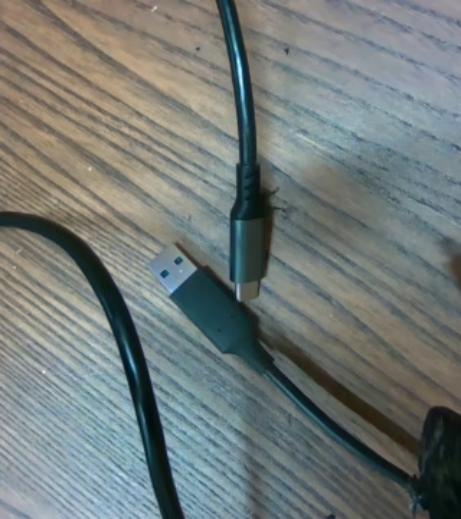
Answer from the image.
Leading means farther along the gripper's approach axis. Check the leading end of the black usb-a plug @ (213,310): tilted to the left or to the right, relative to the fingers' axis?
left
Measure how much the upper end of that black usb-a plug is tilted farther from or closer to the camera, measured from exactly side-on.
farther by 2°
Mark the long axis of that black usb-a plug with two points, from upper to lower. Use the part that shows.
(160,253) and (268,368)
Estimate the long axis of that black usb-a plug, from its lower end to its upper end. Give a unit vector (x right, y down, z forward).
[-0.69, -0.72, 0.09]
